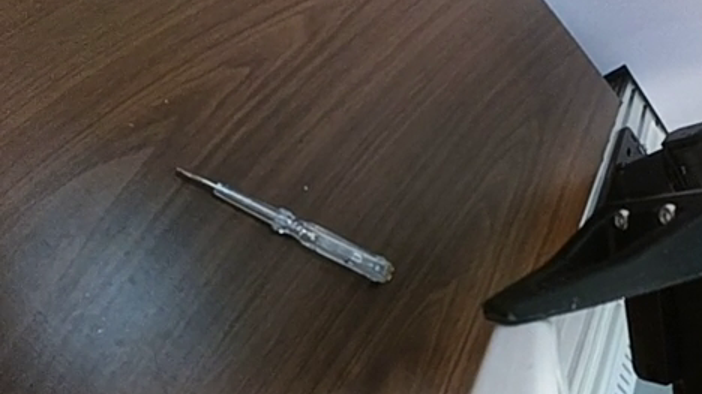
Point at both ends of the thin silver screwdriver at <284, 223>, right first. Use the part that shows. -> <392, 275> and <177, 168>
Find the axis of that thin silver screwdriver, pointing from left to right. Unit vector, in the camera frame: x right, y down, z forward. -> x=0.86, y=0.46, z=0.24
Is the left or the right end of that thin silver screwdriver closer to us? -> left
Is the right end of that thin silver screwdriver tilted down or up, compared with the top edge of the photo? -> down
